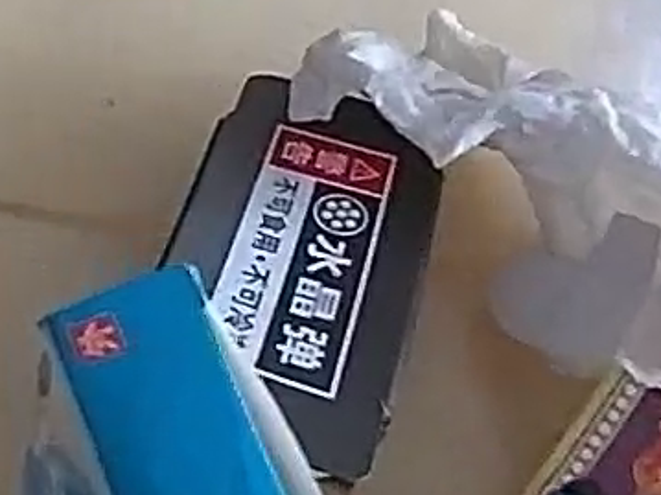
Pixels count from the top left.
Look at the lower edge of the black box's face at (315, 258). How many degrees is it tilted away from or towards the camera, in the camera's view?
37° towards.

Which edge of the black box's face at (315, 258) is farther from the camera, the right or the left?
Right.

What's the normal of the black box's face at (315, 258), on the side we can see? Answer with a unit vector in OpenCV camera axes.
x=0.19, y=-0.61, z=-0.77

